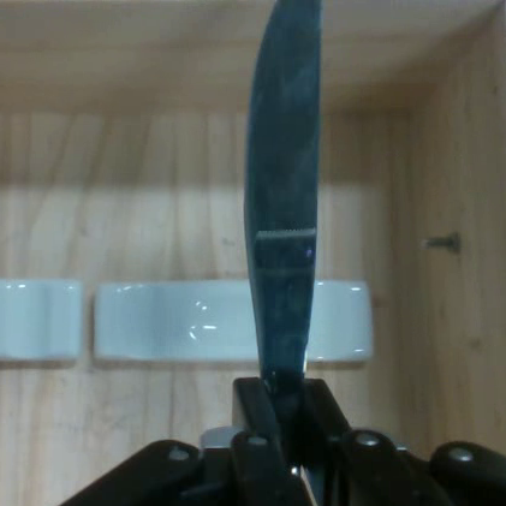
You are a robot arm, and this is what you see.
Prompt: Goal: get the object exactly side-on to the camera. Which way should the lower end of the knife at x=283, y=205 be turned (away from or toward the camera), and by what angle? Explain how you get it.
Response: Ends: lower x=281, y=395; upper x=287, y=0
Axis, upper to lower (right, down, forward): [0.00, 0.99, 0.14]
Result: Turn it toward the camera by 5 degrees.

